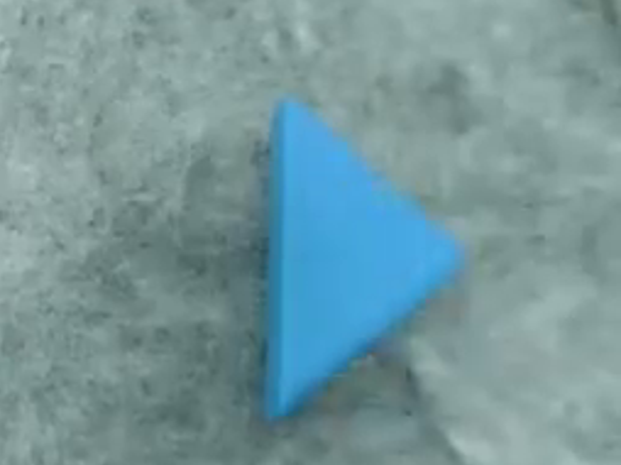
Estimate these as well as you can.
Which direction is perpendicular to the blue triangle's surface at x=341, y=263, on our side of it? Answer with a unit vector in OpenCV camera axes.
x=0.24, y=-0.49, z=-0.84
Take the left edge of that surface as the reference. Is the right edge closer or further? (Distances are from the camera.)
Further
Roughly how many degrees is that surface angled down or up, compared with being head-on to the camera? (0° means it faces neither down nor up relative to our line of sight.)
29 deg up
